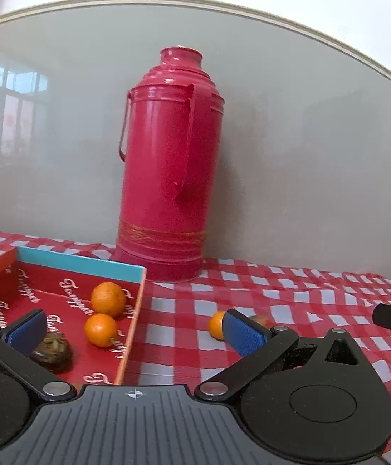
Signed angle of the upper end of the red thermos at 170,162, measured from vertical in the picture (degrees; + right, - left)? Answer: 4
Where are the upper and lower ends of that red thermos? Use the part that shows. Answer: 177,45 and 160,280
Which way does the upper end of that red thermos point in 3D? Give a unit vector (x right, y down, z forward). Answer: [0.12, -0.96, -0.27]
